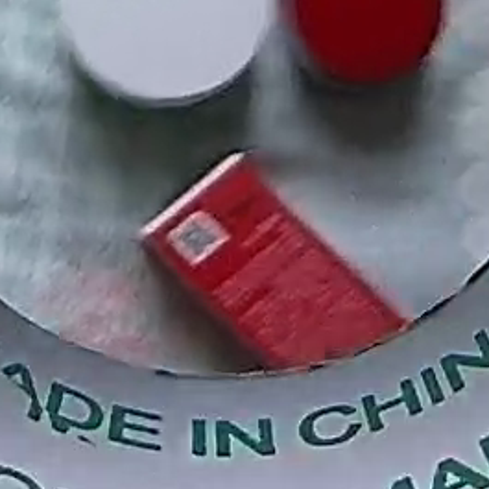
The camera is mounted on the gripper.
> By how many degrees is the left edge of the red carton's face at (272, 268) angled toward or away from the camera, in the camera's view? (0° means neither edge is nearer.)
6° toward the camera
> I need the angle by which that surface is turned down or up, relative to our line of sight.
1° down
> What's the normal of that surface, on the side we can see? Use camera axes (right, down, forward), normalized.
(0.07, 0.00, -1.00)
